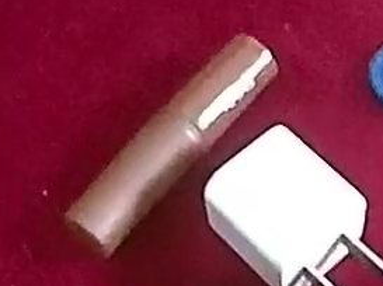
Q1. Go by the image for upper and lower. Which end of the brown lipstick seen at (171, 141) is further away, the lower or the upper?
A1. upper

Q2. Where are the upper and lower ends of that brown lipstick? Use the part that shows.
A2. (265, 46) and (80, 238)

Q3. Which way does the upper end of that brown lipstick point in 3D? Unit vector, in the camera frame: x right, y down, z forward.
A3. (0.64, -0.67, 0.38)

